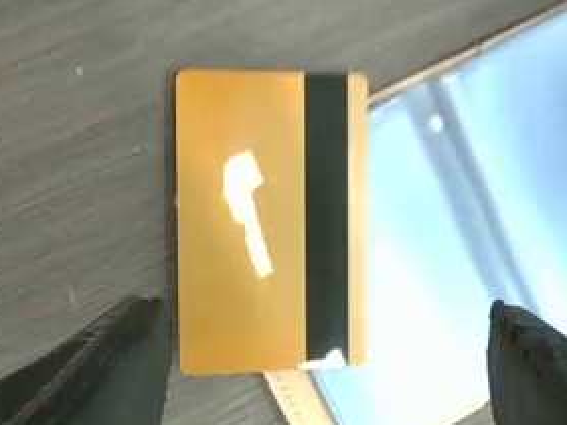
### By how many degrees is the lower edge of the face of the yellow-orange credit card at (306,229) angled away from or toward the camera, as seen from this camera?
5° away from the camera

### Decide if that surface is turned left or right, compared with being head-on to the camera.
right

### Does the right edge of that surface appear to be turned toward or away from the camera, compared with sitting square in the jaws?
away from the camera

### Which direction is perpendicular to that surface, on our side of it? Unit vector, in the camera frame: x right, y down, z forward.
x=0.16, y=0.06, z=-0.99

